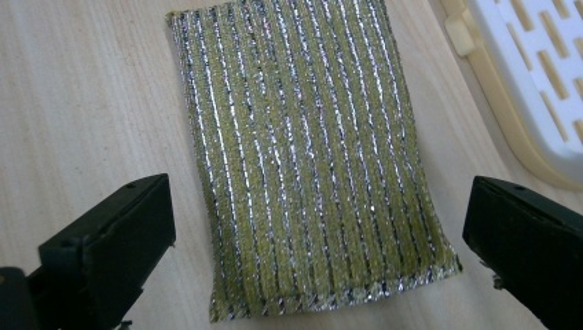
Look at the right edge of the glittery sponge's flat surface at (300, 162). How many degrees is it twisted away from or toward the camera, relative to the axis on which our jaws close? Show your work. Normal (right, down, forward): (0.03, -0.18, -0.98)
Line between the fingertips: (1.00, 0.01, 0.01)
Result: 1° away from the camera
